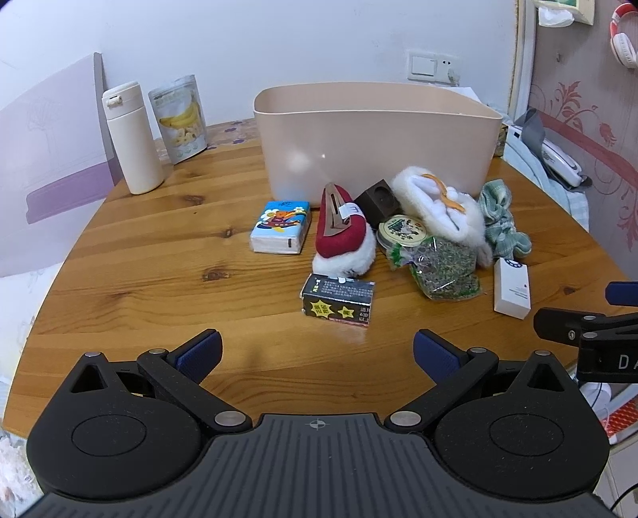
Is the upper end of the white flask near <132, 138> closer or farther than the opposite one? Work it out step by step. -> Ends: upper <119, 85>; lower <148, 192>
Axis, lower to upper (right, down, forward): (0.00, -0.73, -0.68)
Result: closer
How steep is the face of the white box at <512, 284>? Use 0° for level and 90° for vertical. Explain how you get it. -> Normal (right, down, forward): (-0.02, -0.76, -0.65)
Up: (-0.04, -0.74, -0.67)
Result: 2°
